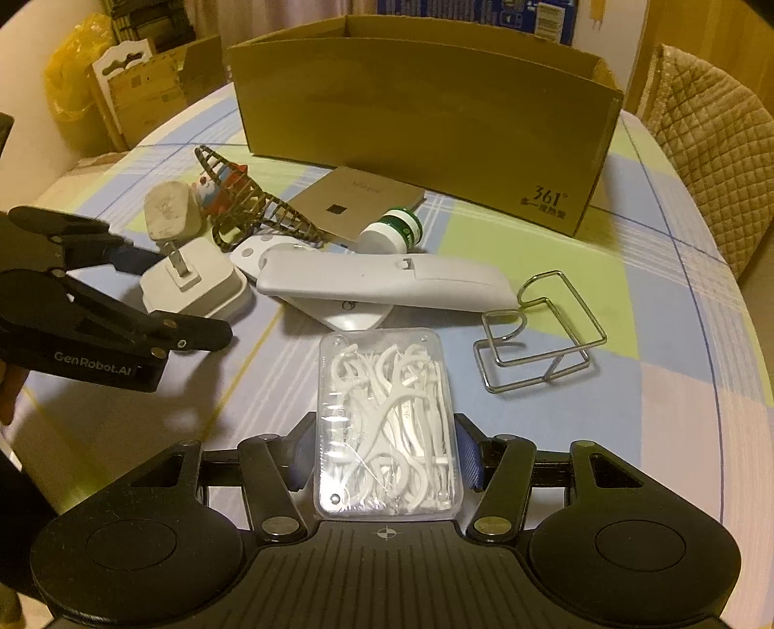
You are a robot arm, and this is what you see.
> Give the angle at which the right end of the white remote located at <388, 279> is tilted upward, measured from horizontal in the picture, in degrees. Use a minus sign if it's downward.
-5
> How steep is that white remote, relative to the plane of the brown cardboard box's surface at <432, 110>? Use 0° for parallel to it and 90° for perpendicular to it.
25 degrees
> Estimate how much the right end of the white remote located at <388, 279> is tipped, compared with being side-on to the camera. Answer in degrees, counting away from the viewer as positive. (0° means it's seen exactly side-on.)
6
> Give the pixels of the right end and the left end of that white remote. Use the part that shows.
<519, 293> and <257, 271>
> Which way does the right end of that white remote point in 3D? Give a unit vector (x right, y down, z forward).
(0.99, 0.07, 0.10)
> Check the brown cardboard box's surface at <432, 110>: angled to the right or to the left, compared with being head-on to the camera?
Left
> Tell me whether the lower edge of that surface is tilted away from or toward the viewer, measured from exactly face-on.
Away
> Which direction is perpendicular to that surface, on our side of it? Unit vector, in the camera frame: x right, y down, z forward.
(-0.43, 0.73, -0.53)
